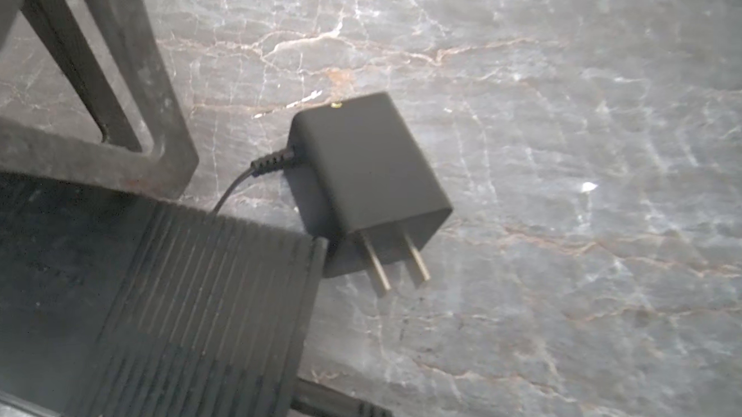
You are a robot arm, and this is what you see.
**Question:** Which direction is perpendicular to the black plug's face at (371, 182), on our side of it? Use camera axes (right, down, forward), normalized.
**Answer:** x=0.33, y=-0.58, z=-0.74

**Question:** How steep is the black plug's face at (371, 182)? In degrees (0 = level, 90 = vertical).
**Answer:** 3 degrees

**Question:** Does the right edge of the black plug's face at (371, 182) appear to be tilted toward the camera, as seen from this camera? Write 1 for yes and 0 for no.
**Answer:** 0

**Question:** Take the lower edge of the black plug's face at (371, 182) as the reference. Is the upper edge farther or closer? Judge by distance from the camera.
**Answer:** Farther

